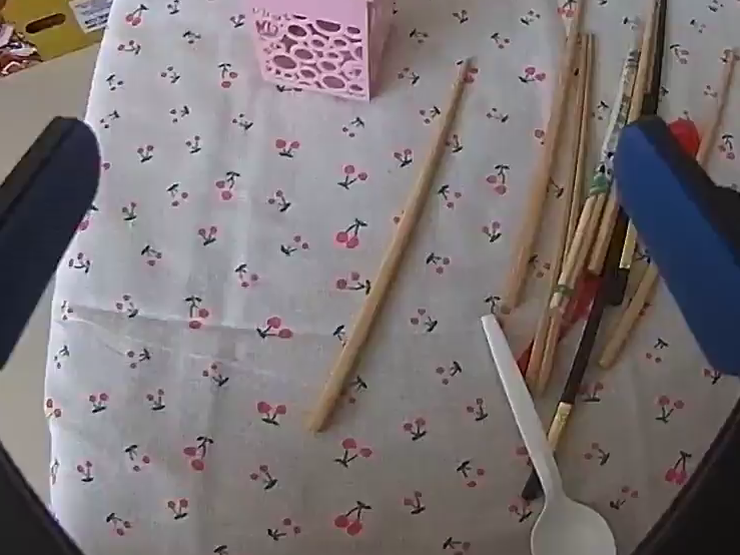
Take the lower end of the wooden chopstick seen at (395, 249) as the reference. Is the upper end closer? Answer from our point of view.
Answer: Nope
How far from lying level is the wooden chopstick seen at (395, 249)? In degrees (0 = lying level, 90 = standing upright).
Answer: 1°
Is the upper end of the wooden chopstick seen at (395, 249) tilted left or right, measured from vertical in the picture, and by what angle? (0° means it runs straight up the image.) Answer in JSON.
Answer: {"direction": "right", "degrees": 23}
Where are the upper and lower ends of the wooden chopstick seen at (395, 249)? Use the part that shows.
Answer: (469, 59) and (312, 432)
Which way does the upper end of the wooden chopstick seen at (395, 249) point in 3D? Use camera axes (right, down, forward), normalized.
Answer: [0.37, -0.89, 0.28]
